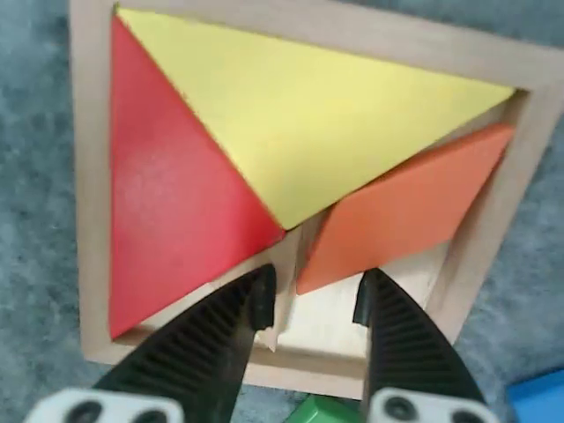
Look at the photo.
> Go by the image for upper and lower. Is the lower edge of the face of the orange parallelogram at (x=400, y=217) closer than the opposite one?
No.
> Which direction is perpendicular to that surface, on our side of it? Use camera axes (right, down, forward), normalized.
(-0.04, 0.45, -0.89)
